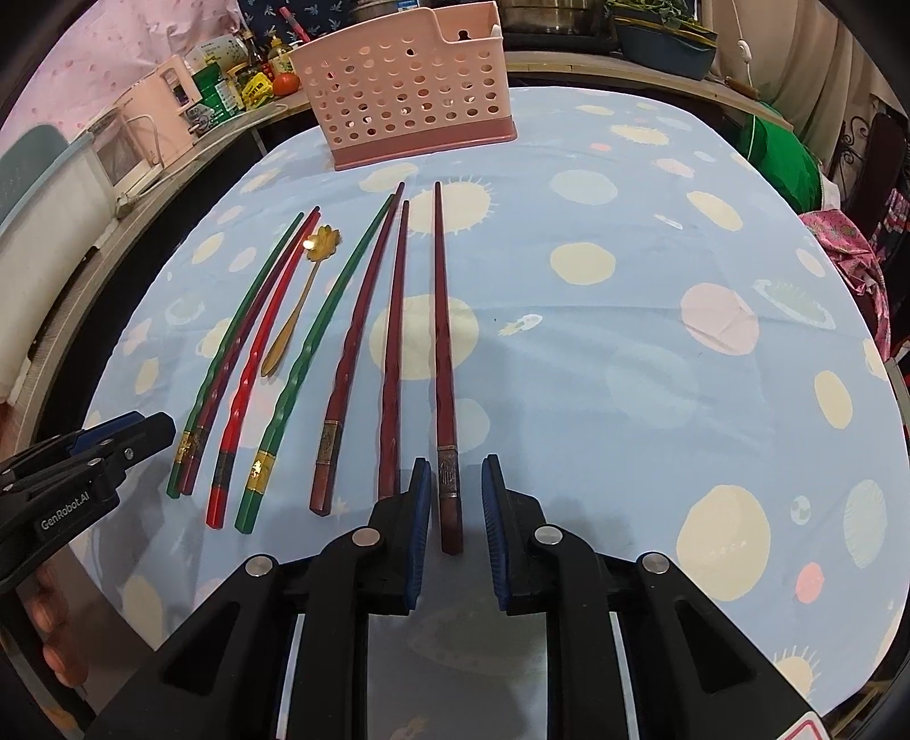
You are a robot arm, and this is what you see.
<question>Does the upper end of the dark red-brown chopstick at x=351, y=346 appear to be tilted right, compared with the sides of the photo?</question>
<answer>yes</answer>
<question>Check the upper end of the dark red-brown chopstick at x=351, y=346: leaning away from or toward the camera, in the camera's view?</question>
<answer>away</answer>
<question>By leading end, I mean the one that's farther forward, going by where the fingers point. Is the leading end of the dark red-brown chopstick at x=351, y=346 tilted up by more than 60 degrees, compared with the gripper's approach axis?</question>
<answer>no</answer>
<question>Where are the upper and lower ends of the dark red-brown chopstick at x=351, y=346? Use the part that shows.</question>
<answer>x=402, y=182 and x=318, y=514</answer>
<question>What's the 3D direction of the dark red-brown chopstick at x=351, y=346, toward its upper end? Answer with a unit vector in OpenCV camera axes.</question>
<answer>[0.05, -0.85, 0.52]</answer>
